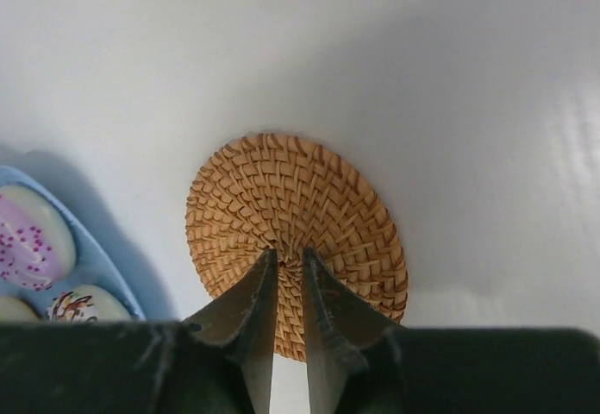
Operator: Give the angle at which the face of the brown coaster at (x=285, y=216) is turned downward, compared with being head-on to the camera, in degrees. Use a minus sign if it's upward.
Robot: 19
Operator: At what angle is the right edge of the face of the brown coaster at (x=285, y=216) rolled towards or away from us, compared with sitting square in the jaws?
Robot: 29° towards us.
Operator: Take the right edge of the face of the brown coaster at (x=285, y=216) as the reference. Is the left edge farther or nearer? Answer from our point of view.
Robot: Farther.
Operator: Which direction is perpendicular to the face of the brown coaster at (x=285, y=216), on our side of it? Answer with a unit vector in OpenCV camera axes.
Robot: x=-0.47, y=0.25, z=-0.84
